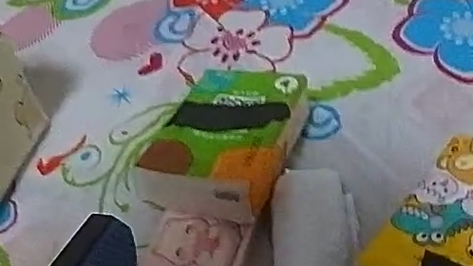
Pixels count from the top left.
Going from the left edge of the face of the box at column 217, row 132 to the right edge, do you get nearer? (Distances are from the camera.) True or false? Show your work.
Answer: Normal (right, down, forward): [-0.19, -0.76, -0.62]
Result: true
